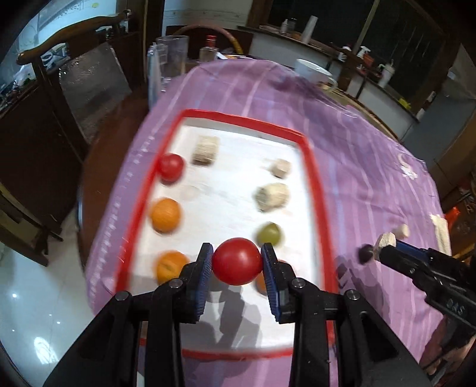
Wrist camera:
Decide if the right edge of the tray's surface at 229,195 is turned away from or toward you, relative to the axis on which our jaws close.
Away from me

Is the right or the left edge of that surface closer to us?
The left edge

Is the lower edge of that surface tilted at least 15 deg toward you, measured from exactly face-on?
Yes

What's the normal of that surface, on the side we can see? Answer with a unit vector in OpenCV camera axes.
[0.20, -0.53, -0.82]

